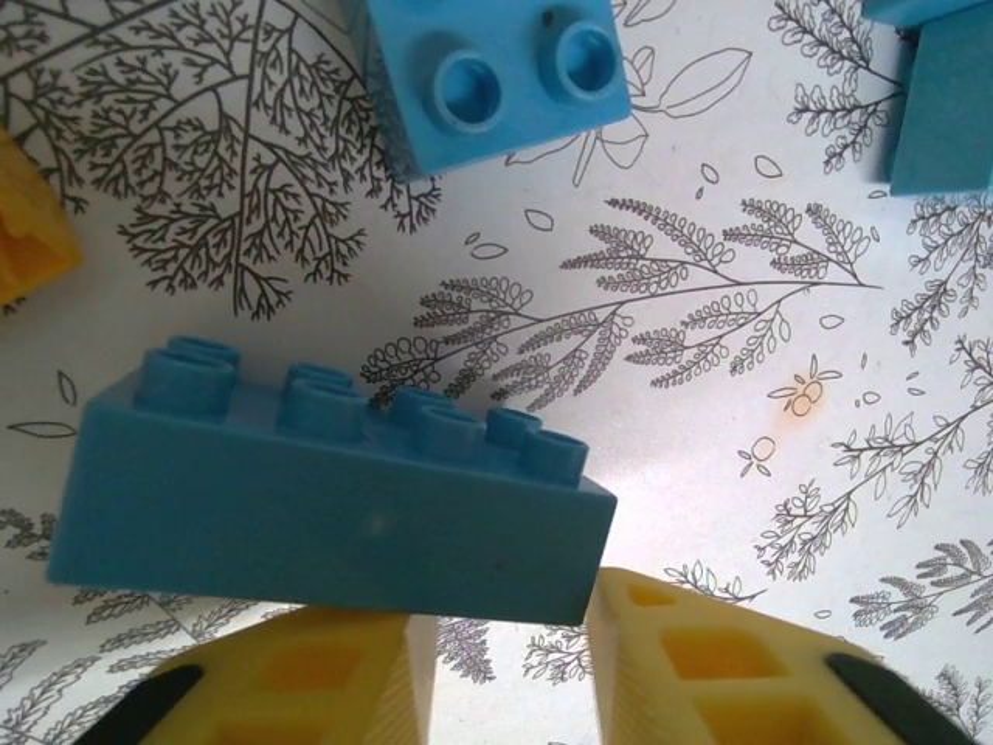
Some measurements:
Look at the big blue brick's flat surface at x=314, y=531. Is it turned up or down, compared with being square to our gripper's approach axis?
up
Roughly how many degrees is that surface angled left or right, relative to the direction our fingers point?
right by 20 degrees
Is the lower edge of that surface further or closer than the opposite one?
further
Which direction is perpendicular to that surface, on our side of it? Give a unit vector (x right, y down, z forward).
(0.33, 0.23, -0.91)
